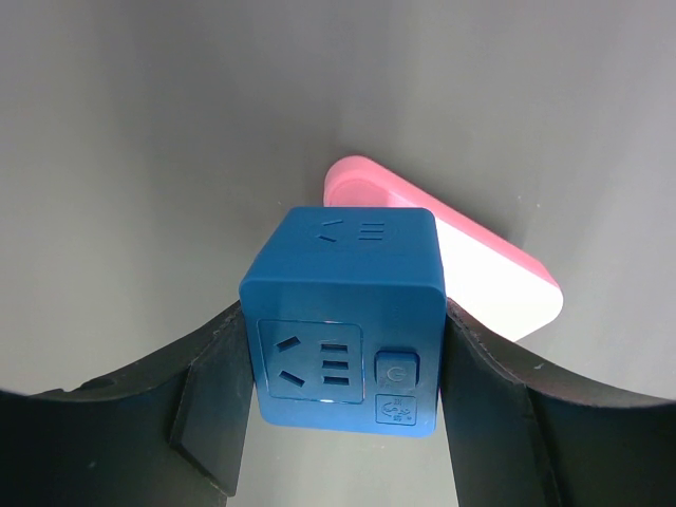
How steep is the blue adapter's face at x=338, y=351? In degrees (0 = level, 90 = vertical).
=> 18 degrees
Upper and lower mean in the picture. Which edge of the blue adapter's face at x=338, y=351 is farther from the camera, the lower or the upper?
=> the lower edge
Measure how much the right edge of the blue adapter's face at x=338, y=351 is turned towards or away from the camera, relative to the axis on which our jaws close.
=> 7 degrees towards the camera
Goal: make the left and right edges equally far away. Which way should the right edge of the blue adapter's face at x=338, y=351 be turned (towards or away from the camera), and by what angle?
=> turn it 10 degrees away from the camera
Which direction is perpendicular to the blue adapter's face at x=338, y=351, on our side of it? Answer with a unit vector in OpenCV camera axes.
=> (-0.14, 0.40, -0.91)
